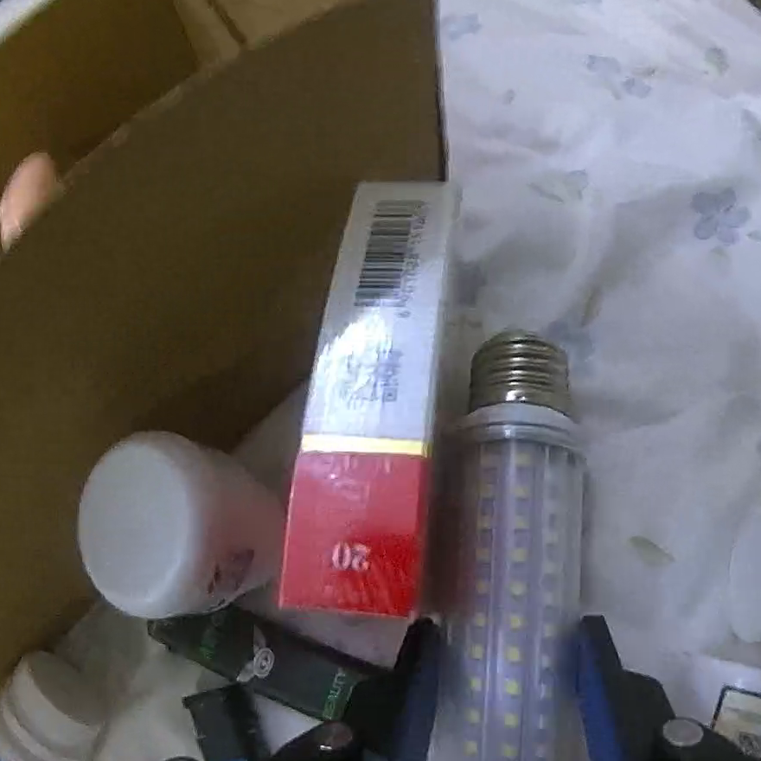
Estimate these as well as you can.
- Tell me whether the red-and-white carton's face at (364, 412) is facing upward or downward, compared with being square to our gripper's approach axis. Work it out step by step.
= Normal (right, down, forward): (-0.17, -0.41, -0.89)
Fingers: (0.22, -0.06, 0.97)
Result: up
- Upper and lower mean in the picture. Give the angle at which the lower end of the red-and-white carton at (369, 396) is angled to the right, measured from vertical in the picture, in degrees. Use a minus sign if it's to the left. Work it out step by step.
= Ends: lower (350, 619); upper (406, 176)
Result: -7
